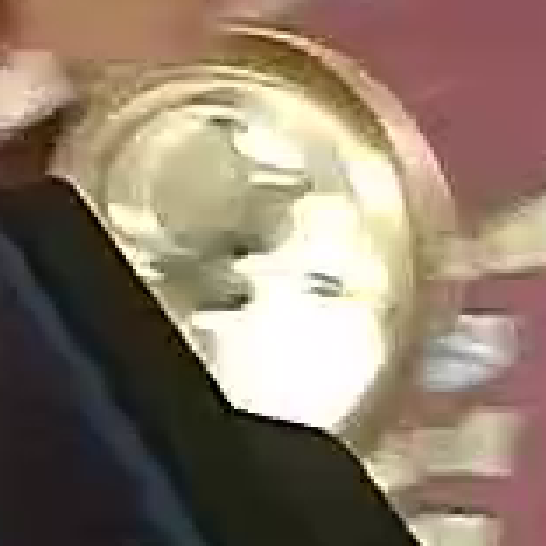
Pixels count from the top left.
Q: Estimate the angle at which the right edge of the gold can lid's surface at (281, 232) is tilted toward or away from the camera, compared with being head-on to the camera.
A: away from the camera by 33°
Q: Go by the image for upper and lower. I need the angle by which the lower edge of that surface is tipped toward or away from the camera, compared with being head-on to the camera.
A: toward the camera by 9°
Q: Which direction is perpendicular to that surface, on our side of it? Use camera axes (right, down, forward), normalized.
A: x=0.54, y=-0.12, z=-0.83
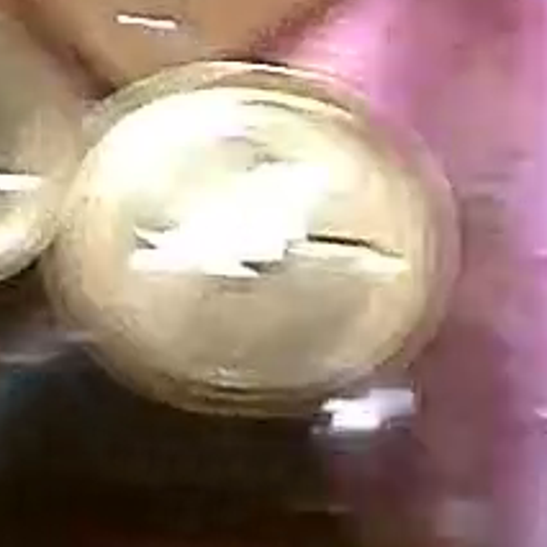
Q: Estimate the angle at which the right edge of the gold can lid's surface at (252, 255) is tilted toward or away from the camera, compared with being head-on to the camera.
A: toward the camera by 1°
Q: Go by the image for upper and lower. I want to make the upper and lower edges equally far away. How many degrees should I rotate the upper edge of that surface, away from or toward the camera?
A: turn it toward the camera by 4°
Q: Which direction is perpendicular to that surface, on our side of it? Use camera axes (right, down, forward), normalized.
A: x=0.00, y=-0.05, z=-1.00
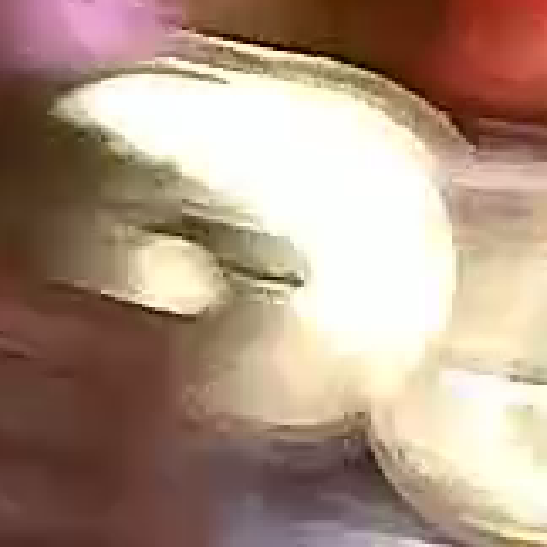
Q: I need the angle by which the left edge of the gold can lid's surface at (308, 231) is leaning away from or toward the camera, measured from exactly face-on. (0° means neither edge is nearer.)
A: toward the camera by 11°
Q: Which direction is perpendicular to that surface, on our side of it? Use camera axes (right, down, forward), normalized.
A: x=0.17, y=0.05, z=-0.98
